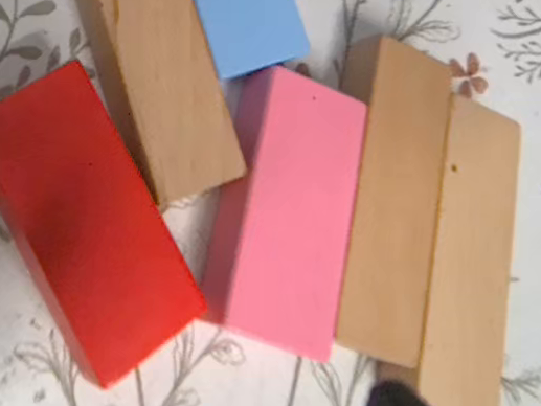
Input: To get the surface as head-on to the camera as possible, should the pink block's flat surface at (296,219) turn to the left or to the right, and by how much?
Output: Turn it to the left by 35°.
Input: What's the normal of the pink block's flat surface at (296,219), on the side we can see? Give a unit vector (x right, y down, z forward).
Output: (0.55, -0.04, -0.84)
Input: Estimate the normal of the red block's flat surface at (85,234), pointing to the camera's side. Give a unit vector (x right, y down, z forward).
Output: (0.53, -0.03, -0.85)
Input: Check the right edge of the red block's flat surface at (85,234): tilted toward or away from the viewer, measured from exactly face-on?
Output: Away from the viewer.
